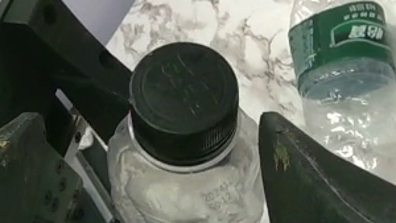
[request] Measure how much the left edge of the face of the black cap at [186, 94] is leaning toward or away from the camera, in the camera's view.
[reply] 1° toward
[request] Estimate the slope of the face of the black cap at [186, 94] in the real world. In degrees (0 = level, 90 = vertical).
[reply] 46°
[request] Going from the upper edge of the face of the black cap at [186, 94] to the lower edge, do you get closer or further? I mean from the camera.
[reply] Closer
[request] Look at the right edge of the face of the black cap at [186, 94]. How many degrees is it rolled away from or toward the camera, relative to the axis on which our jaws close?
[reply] 0°
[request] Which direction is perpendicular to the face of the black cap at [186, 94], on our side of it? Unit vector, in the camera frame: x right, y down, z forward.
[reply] x=0.04, y=-0.38, z=-0.92
